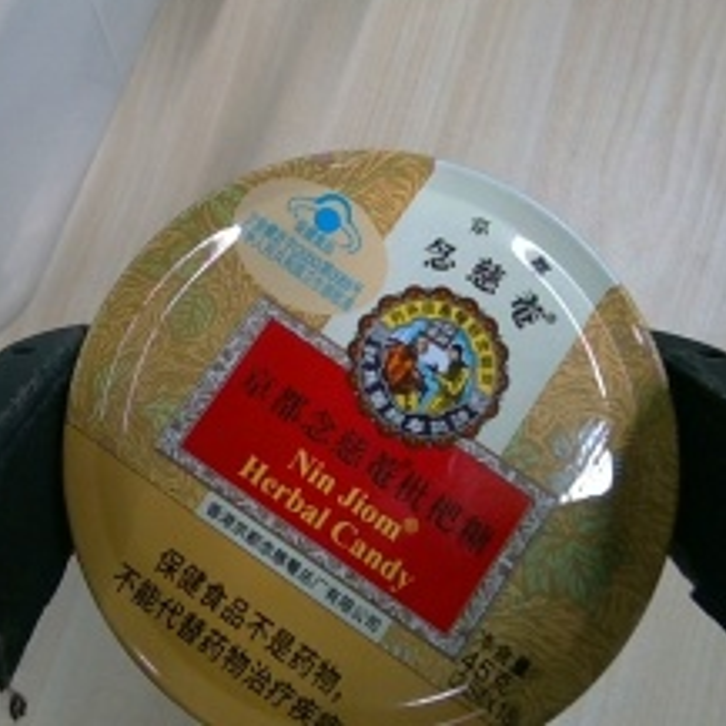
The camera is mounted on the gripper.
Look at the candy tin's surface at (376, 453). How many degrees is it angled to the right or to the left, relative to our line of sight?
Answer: 7° right
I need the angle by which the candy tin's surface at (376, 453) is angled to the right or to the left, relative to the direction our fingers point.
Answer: 0°
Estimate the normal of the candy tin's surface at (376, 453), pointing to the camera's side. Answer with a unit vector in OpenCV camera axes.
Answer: (0.10, -0.04, -0.99)
